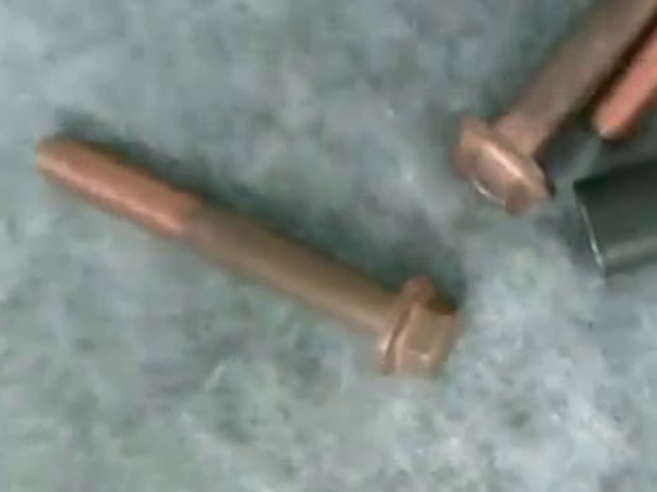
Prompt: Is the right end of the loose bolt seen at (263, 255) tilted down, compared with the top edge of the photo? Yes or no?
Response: yes

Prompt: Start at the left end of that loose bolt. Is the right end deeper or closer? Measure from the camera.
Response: closer

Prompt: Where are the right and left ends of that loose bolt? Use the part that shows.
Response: (452, 347) and (40, 145)

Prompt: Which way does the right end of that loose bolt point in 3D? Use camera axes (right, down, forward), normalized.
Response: [0.85, 0.43, -0.30]

